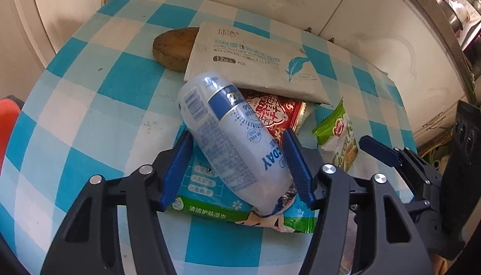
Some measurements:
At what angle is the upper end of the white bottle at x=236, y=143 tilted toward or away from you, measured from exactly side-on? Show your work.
Ends: upper x=193, y=78; lower x=282, y=205
Axis, lower to upper (right, down, forward): (-0.56, -0.83, -0.01)
Result: 2 degrees toward me
